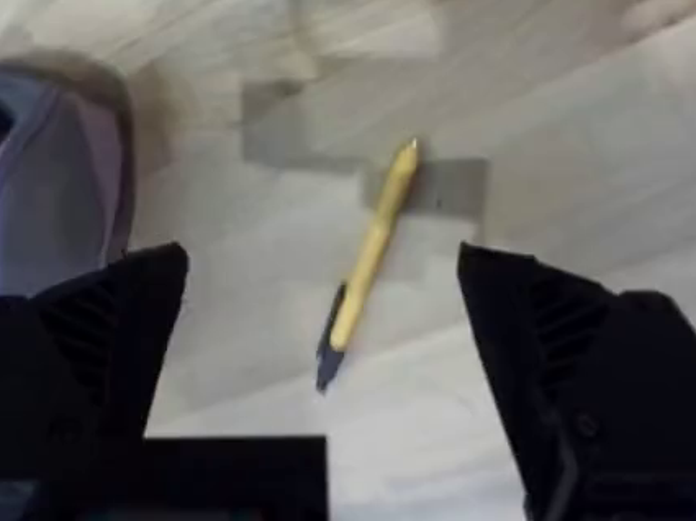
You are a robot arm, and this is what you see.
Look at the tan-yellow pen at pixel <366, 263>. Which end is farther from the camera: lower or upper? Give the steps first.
Ends: upper <416, 140>; lower <315, 388>
Axis, lower to upper (right, down, forward): [0.32, -0.81, -0.49]
Result: lower

